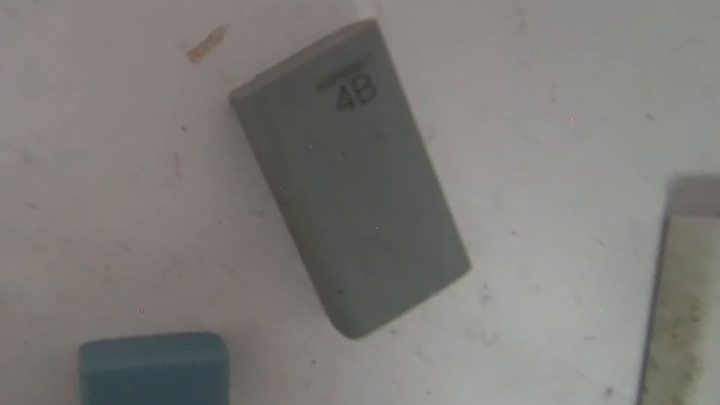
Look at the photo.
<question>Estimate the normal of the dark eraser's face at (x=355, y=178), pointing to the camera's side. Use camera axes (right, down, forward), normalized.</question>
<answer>(0.45, 0.20, -0.87)</answer>
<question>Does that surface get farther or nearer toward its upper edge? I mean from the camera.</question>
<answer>Nearer</answer>
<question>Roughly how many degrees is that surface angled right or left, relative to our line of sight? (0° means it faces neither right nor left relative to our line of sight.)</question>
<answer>27° right</answer>
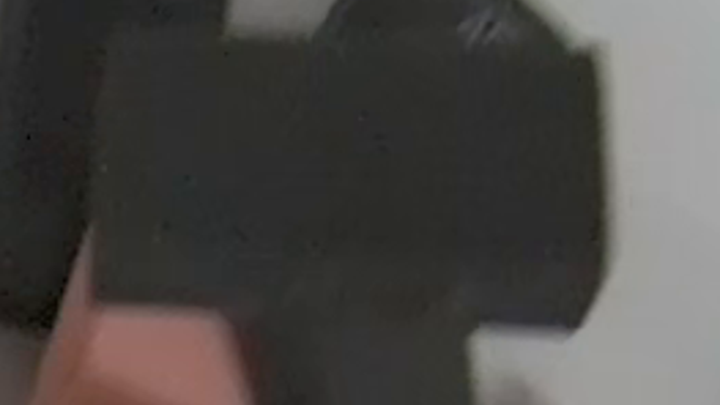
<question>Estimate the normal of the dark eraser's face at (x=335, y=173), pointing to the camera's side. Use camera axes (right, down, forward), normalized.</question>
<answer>(0.27, -0.54, -0.80)</answer>
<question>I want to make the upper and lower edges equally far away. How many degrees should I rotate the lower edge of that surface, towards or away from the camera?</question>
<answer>Turn it 35° away from the camera</answer>
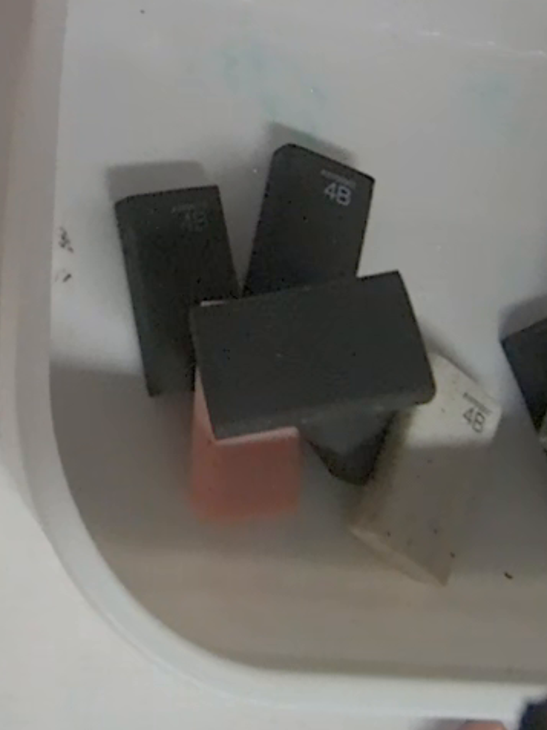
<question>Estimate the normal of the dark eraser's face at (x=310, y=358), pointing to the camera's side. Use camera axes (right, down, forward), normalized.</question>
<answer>(0.13, -0.19, -0.97)</answer>
